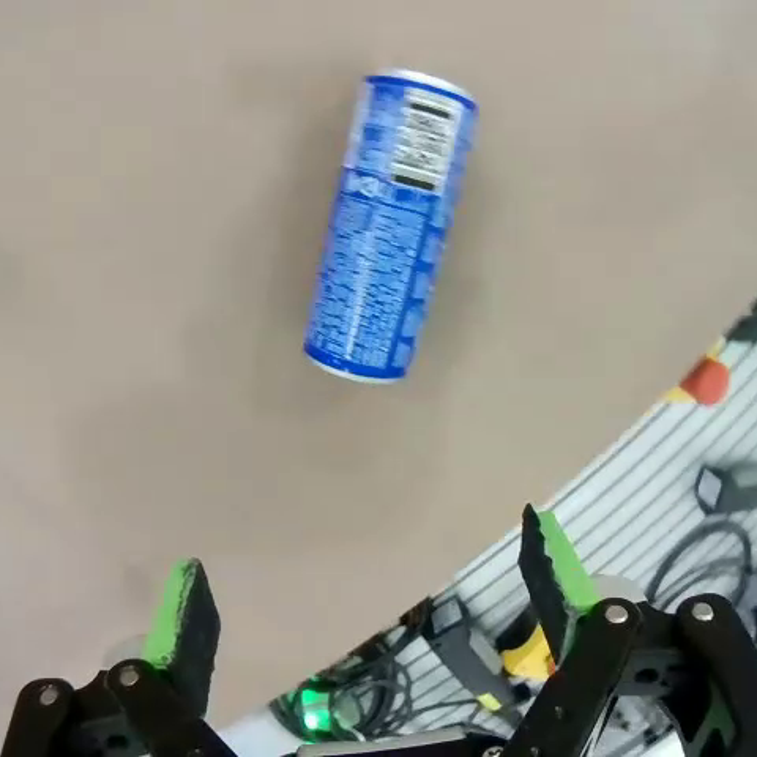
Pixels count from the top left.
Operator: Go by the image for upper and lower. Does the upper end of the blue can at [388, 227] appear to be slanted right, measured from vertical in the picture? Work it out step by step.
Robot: Ends: upper [422, 74]; lower [355, 379]
Result: Yes
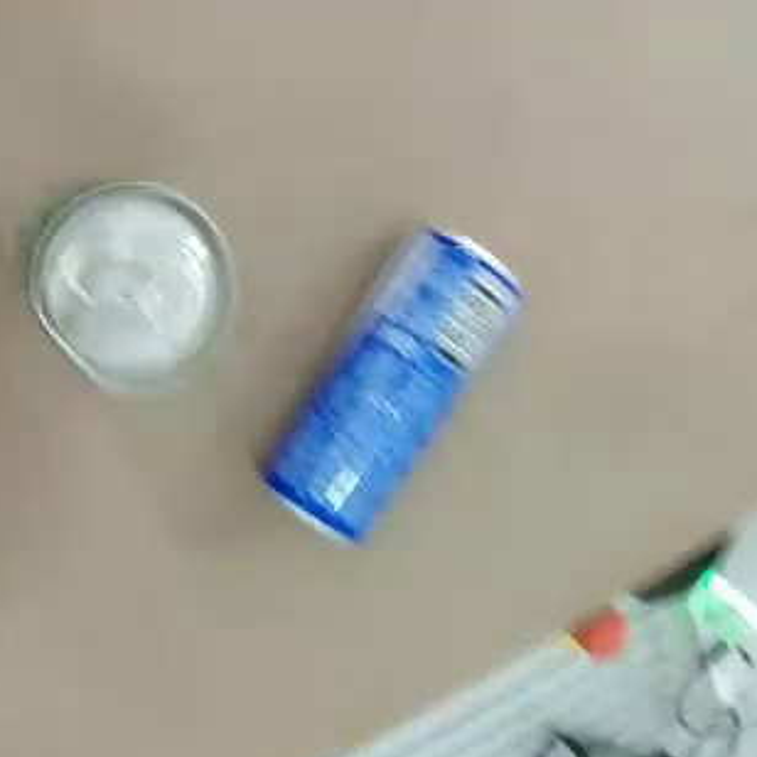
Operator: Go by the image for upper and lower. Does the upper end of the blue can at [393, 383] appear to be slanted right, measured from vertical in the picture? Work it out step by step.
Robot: Ends: upper [481, 247]; lower [305, 520]
Result: Yes
